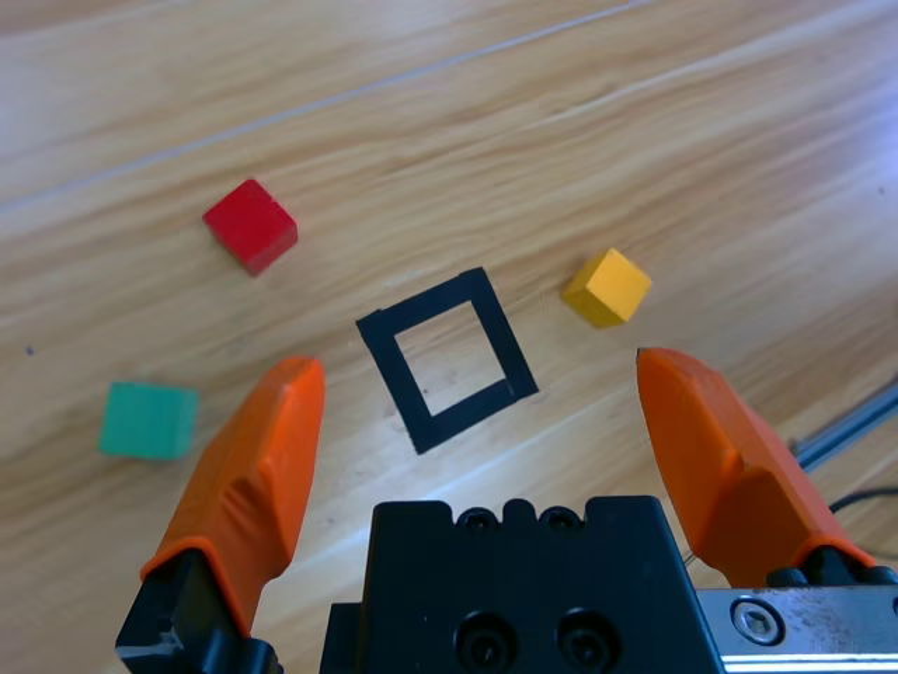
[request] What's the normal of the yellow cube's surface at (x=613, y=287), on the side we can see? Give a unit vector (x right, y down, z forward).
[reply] [0.23, -0.09, -0.97]
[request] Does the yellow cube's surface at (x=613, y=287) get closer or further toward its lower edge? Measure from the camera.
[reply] Closer.
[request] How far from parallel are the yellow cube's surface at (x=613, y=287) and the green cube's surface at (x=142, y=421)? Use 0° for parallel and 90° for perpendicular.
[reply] 2°.
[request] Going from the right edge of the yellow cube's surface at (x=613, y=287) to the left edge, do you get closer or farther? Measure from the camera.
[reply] Closer.
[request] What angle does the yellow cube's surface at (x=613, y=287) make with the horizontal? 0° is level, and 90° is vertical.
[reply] 2°.
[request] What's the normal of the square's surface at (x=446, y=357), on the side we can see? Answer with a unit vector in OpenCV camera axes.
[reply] [0.24, -0.11, -0.97]
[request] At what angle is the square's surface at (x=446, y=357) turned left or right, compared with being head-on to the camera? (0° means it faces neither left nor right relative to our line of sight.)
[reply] 13° right.
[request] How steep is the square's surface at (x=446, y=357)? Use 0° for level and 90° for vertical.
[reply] 0°.
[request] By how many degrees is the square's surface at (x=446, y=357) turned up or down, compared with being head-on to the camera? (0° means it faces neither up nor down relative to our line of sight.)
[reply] 5° up.
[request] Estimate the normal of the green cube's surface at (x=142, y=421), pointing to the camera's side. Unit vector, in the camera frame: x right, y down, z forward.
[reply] [0.24, -0.12, -0.96]
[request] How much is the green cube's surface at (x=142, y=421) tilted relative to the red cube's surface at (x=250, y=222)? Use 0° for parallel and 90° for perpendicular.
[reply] 5°.
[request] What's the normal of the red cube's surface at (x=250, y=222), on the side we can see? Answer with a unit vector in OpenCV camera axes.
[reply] [0.19, -0.04, -0.98]
